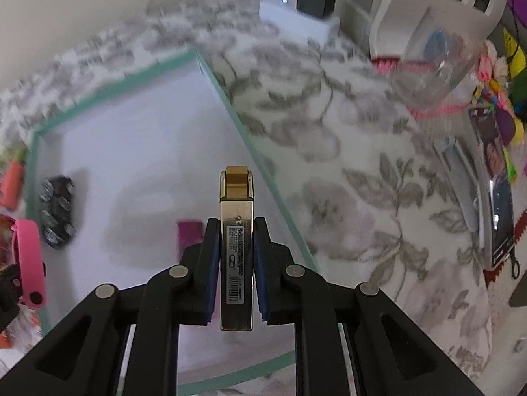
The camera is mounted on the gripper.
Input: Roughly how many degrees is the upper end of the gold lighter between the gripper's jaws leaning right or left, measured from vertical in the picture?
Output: left by 1 deg
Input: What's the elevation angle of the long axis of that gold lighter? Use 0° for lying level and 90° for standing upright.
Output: 12 deg
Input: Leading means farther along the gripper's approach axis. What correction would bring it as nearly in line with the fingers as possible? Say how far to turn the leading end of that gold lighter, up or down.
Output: turn it down by 59 deg
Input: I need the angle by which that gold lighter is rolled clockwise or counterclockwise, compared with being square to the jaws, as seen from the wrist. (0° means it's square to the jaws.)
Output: counterclockwise by 2 deg
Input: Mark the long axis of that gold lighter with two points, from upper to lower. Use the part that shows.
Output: column 234, row 166 and column 238, row 330
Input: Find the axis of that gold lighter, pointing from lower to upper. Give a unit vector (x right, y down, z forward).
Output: [-0.05, -0.99, 0.13]
